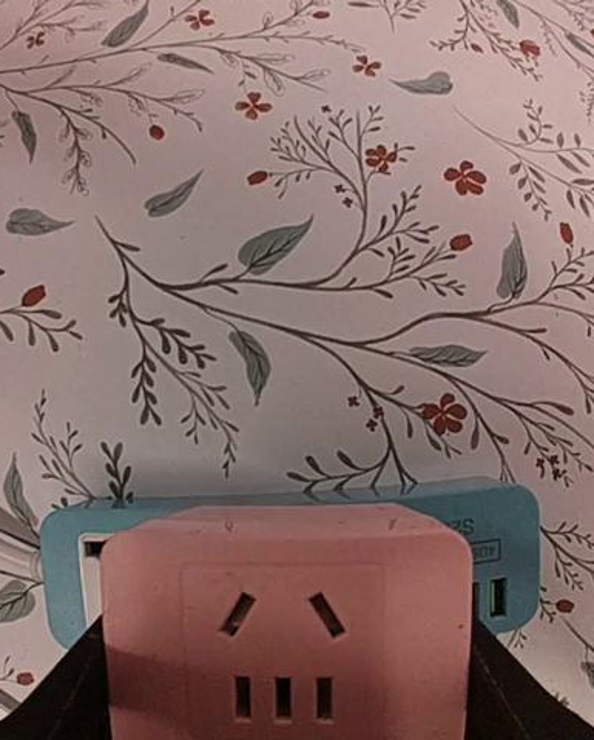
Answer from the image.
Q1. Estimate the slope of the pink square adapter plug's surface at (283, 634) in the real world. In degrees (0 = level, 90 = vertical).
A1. 5 deg.

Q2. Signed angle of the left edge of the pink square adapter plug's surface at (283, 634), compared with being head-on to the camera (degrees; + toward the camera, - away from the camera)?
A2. -4

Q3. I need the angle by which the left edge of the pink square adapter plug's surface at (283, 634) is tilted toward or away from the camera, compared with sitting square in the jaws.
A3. 4 deg away.

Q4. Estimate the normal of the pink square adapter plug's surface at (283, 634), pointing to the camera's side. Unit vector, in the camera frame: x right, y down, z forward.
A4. (-0.05, -0.20, -0.98)

